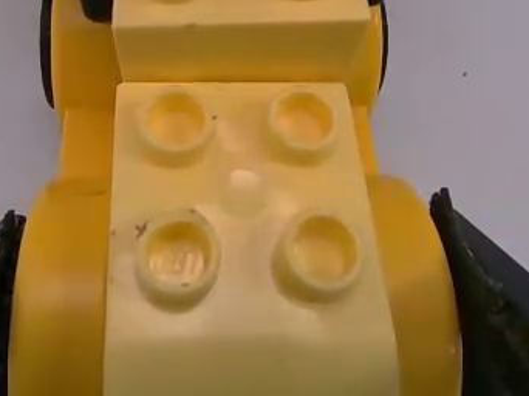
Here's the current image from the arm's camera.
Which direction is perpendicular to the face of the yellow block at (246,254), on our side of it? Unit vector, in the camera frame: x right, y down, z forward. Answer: (0.10, -0.37, -0.92)
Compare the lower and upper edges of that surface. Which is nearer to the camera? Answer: Lower
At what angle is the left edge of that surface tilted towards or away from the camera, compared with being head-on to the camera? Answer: 4 deg towards
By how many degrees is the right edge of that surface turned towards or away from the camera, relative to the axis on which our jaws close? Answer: 1 deg away
